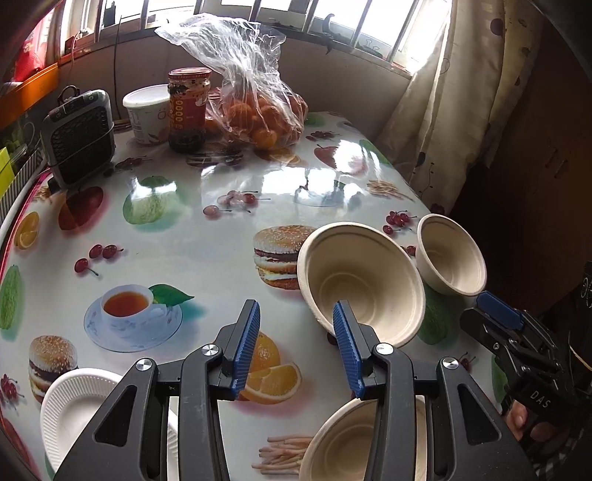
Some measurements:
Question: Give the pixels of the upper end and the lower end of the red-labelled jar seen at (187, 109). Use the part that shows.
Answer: (191, 67) and (187, 152)

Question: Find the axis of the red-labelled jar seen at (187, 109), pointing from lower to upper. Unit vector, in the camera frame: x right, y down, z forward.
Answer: [0.27, -0.61, -0.75]

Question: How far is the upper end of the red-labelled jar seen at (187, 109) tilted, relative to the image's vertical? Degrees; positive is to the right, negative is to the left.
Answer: 3

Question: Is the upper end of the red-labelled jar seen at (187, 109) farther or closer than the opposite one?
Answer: closer

